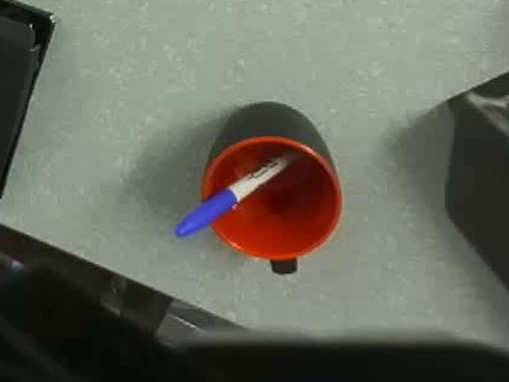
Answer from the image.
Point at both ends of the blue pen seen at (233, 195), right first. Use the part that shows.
(290, 156) and (176, 234)
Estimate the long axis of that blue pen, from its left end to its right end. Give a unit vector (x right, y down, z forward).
(0.72, -0.51, 0.48)
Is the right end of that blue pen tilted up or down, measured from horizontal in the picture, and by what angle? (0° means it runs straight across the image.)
34° up
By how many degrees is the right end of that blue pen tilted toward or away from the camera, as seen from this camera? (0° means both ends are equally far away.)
28° away
